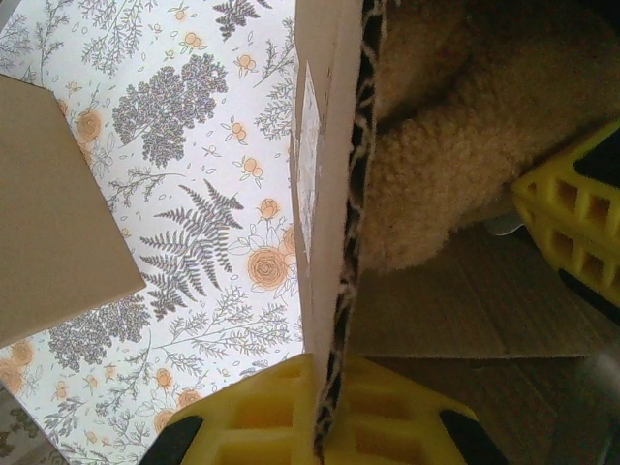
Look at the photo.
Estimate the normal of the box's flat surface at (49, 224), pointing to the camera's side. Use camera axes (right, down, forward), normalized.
(0.89, -0.42, -0.19)
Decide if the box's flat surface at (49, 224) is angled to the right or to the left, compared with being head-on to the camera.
right
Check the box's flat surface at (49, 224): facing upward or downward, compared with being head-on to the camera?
up
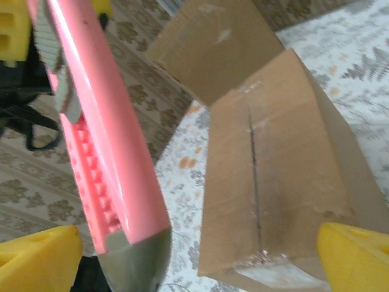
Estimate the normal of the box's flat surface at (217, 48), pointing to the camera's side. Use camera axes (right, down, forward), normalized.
(0.40, 0.42, -0.82)
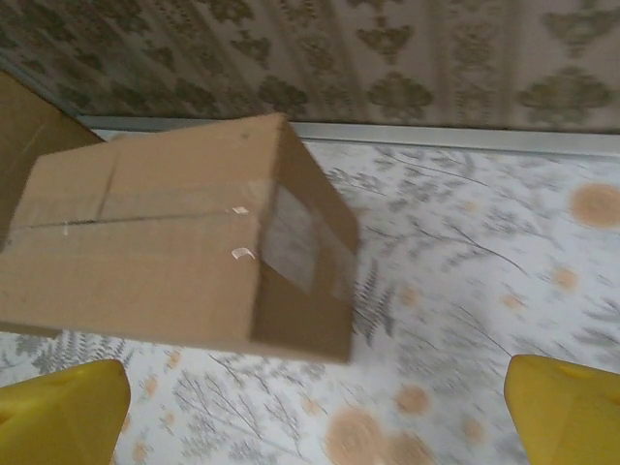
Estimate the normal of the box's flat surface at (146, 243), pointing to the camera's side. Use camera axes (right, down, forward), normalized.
(-0.37, -0.38, -0.85)
